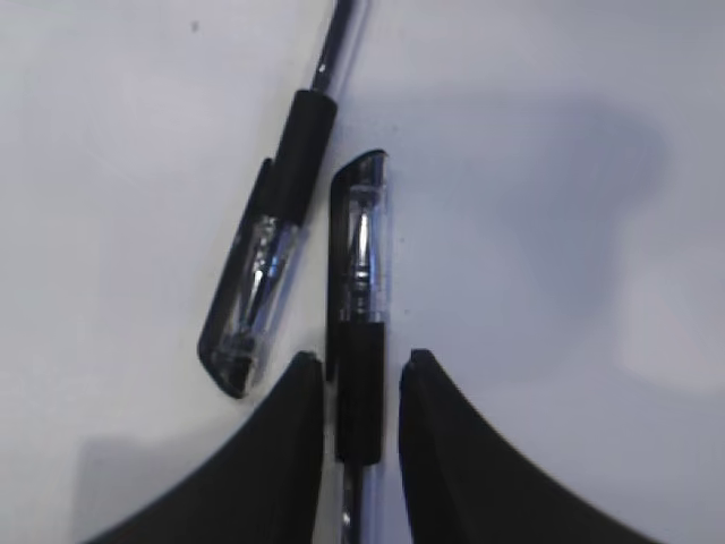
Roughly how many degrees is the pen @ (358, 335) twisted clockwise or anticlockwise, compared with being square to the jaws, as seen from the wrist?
clockwise by 1°
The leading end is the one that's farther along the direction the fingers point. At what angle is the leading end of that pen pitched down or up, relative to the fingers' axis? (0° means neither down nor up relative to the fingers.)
up by 60°
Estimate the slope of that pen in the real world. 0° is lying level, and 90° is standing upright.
1°
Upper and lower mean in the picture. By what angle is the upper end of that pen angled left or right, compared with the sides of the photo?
right by 1°
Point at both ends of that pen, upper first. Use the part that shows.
(359, 150) and (356, 543)
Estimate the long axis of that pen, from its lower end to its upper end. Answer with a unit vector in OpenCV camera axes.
[0.01, -1.00, 0.07]
